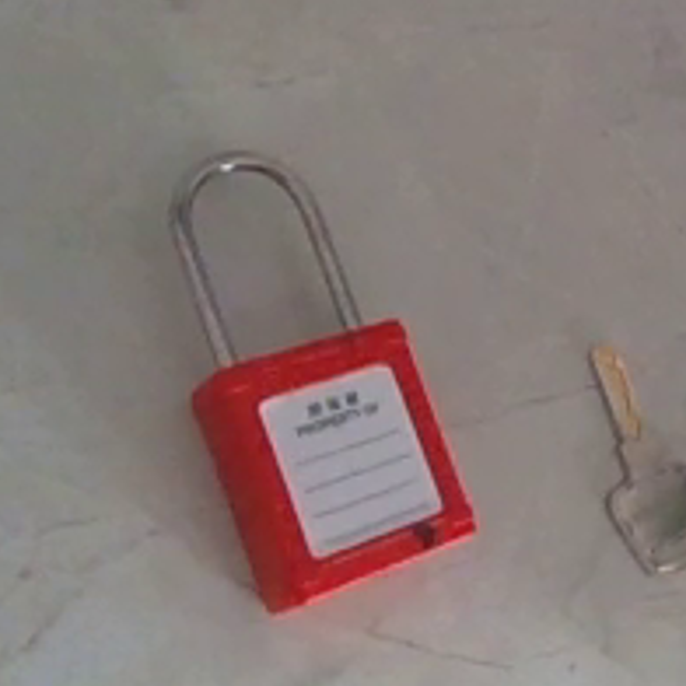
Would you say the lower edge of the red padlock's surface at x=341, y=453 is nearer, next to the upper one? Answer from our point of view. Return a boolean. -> True
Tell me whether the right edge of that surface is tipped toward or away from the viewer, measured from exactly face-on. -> Away.
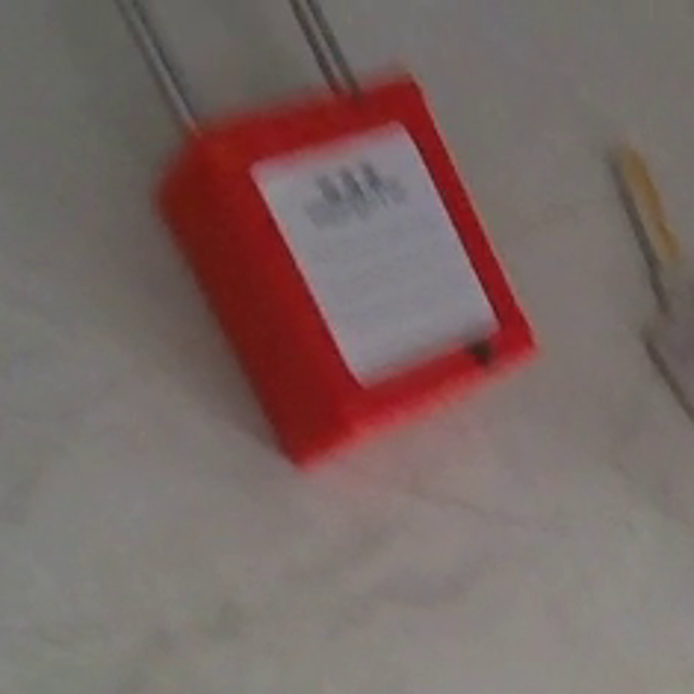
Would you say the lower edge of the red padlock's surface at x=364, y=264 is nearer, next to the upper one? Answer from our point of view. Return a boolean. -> True
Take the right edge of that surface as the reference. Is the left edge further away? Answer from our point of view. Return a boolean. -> False
